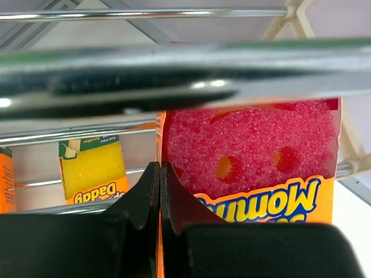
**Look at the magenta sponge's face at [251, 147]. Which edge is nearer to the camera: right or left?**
left

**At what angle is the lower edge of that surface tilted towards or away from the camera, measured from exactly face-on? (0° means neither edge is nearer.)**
away by 7 deg

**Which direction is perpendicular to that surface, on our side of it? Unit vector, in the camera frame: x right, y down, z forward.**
x=0.24, y=0.07, z=-0.97

